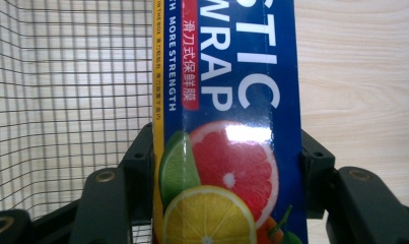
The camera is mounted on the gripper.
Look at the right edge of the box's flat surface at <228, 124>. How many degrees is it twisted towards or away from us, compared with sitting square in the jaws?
6 degrees away
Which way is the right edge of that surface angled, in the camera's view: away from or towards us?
away
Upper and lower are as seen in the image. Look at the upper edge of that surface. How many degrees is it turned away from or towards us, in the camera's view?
6 degrees away
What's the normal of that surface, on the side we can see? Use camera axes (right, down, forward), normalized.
[0.14, -0.12, -0.98]
